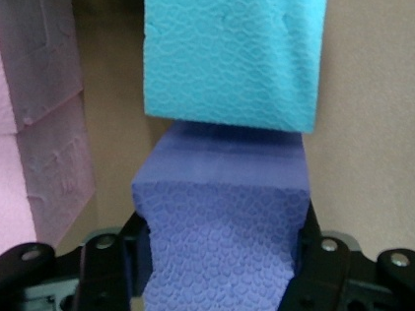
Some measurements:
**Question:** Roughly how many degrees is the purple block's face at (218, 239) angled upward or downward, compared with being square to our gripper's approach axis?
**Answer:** Downward by 7 degrees

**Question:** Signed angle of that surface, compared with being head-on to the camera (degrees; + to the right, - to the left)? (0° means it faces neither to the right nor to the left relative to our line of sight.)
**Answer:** -8

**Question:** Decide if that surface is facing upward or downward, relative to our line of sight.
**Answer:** Downward

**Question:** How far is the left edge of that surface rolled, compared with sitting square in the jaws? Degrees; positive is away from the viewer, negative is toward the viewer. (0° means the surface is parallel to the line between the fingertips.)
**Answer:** 2

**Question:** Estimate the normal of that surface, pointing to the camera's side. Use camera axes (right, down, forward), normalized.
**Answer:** [-0.14, 0.40, -0.91]

